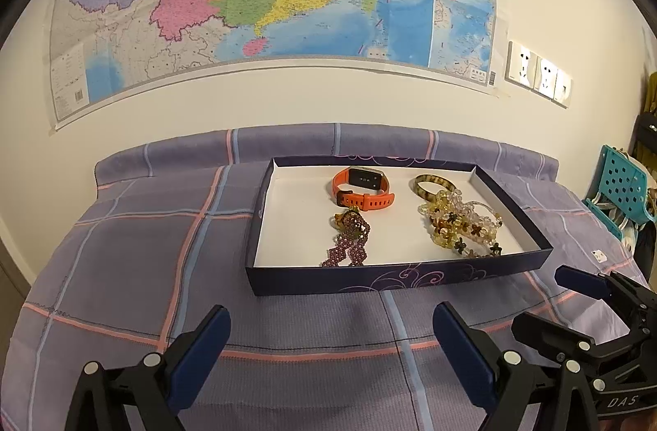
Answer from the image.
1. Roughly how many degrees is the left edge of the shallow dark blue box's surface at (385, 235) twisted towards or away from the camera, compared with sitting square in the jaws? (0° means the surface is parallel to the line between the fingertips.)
2° towards.
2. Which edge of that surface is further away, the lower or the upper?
Upper.
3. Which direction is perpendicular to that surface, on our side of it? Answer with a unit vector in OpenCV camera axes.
[0.04, -0.79, -0.61]
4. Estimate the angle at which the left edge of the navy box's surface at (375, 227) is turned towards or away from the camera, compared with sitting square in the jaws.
1° towards.
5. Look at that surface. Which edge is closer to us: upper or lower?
Lower.
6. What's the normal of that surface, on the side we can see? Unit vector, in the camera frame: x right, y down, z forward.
[0.03, -0.79, -0.61]
